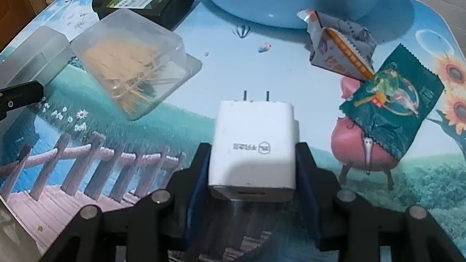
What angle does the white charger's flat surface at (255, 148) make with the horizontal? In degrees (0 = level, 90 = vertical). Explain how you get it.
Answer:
Normal (right, down, forward): [-0.09, -0.47, -0.88]
Up: [-0.08, -0.53, -0.85]
Result: 3°
